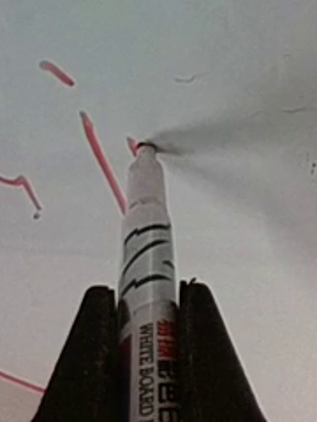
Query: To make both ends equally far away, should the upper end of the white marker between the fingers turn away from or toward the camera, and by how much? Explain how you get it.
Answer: Ends: upper x=148, y=143; lower x=149, y=421
Axis, lower to upper (right, down, forward): x=-0.02, y=-0.53, z=0.85
Result: turn it 55° toward the camera
